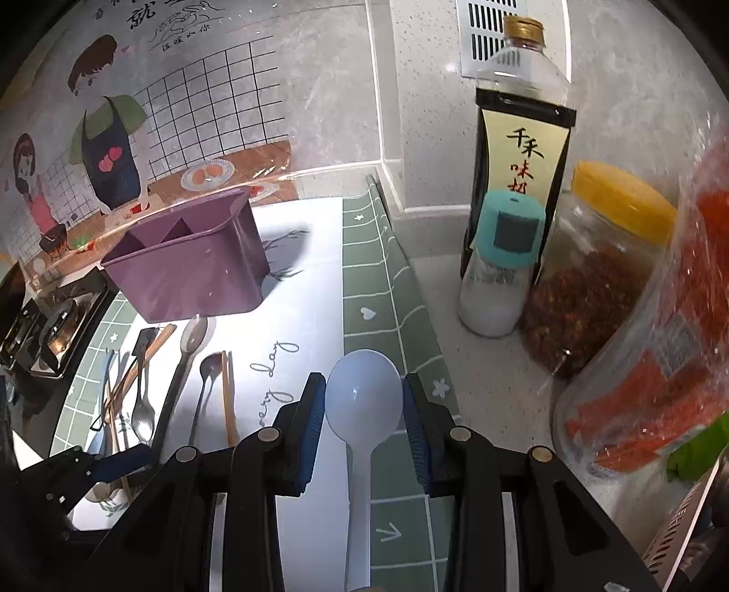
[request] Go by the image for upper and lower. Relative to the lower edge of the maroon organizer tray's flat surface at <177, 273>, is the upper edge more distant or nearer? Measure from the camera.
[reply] nearer
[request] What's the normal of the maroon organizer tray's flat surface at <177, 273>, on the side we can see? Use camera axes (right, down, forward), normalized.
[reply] [0.06, 0.72, -0.69]
